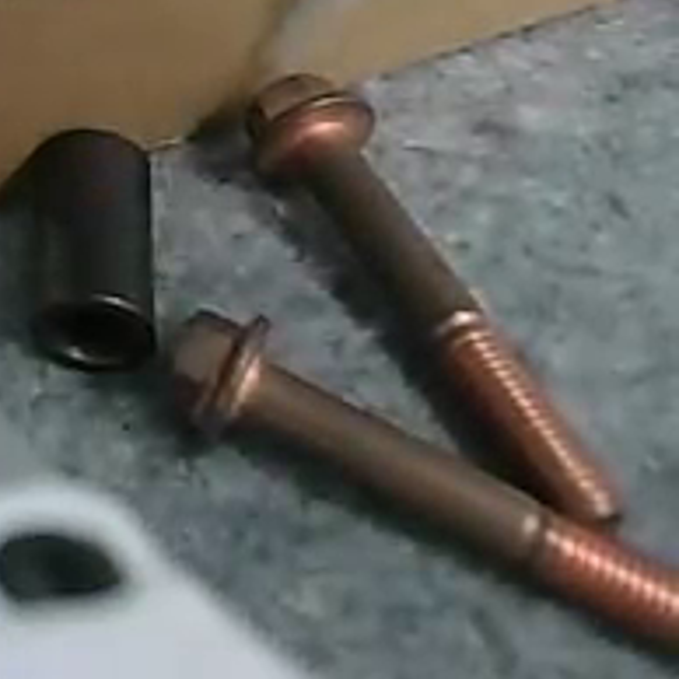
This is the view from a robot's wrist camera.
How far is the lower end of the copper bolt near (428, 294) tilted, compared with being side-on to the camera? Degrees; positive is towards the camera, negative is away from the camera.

25

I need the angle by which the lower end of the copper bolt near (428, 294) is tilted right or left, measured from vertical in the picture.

Right by 38 deg.

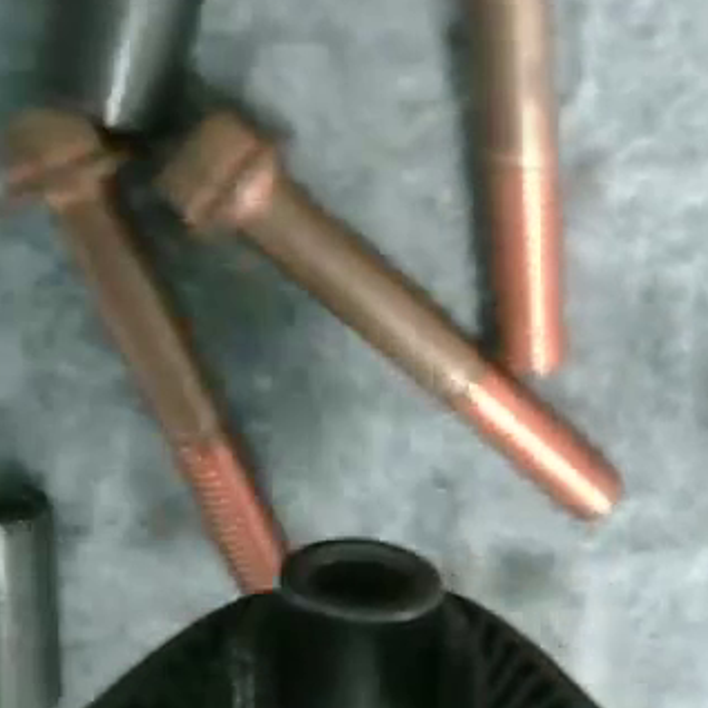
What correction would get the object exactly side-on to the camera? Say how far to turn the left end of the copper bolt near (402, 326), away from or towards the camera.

Turn it away from the camera by 12 deg.

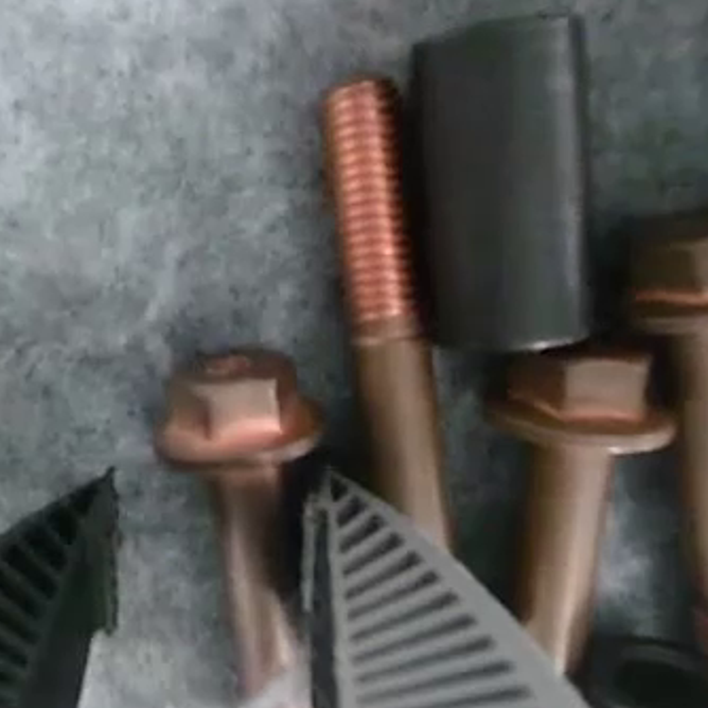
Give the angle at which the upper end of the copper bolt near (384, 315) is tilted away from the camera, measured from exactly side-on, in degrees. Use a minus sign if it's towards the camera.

-9

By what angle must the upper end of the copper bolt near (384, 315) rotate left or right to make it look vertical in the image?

Turn it right by 9 deg.

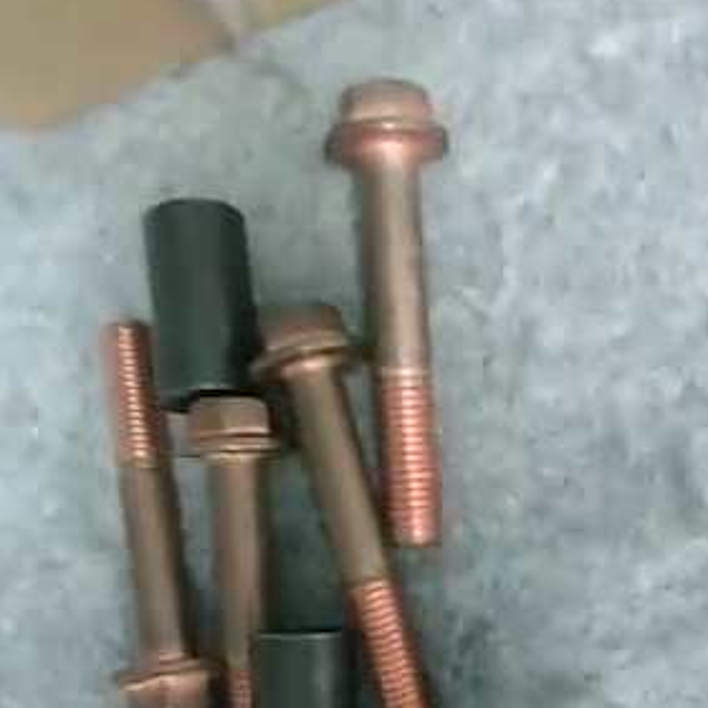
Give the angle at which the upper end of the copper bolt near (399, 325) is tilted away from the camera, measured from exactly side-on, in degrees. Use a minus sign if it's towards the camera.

10

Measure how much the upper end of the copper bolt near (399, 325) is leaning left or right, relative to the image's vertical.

Left by 5 deg.

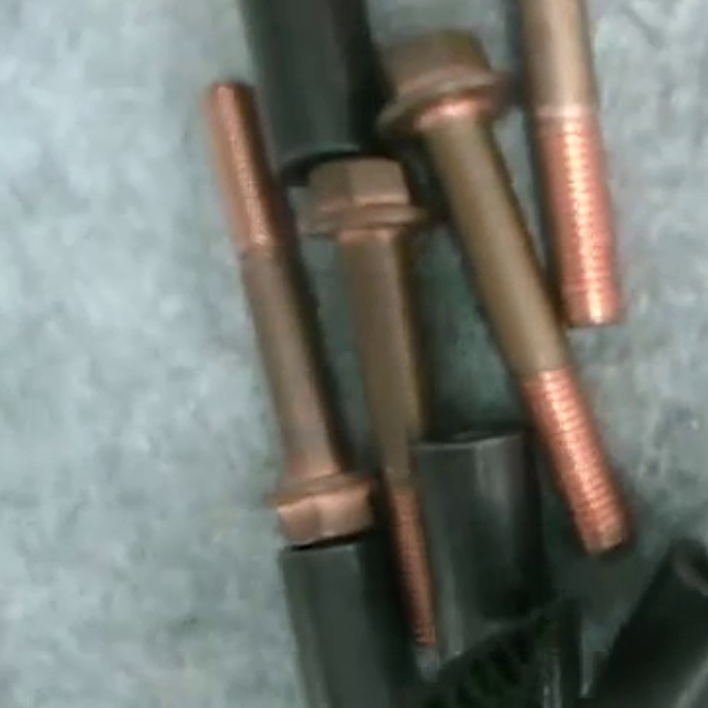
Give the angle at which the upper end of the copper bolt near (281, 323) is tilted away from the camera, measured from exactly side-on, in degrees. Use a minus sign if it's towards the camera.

16

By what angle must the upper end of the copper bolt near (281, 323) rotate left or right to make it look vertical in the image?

Turn it right by 13 deg.

